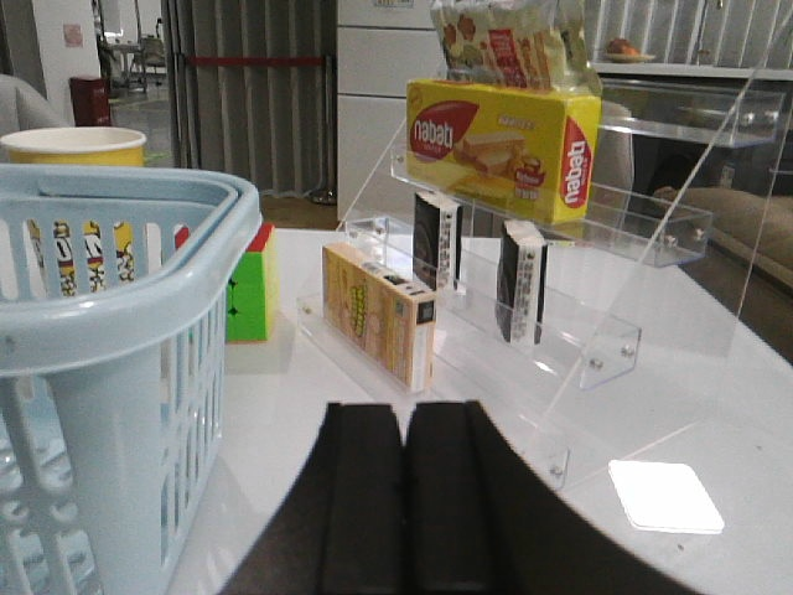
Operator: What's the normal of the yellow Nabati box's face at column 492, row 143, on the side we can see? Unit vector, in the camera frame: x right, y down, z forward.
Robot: (-0.83, 0.22, -0.51)
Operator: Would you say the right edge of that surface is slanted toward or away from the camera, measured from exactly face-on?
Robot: Toward the camera
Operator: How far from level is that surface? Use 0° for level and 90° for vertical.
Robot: 89 deg
